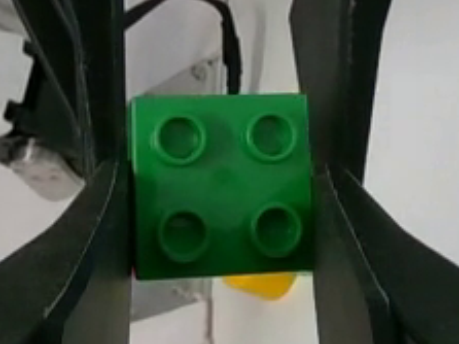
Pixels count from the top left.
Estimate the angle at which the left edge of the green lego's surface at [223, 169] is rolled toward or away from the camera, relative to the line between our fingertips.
7 degrees toward
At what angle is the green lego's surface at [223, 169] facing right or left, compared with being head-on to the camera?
6 degrees right
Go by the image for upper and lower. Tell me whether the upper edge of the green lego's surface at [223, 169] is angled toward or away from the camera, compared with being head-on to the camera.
Away
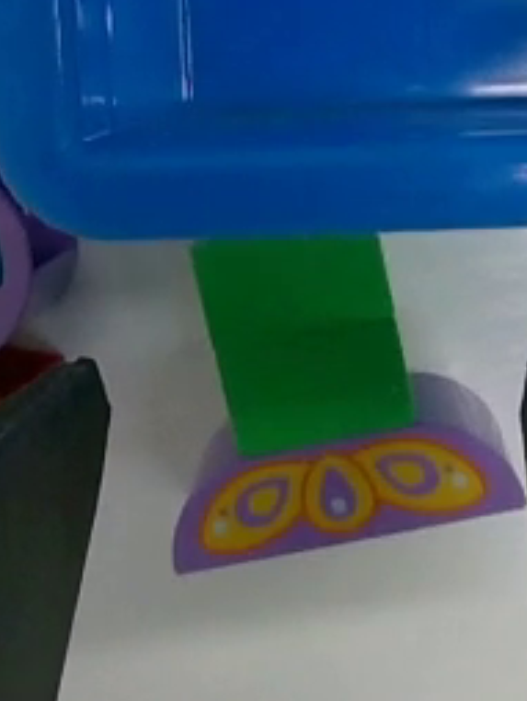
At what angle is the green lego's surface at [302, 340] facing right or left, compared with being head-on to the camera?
3 degrees left
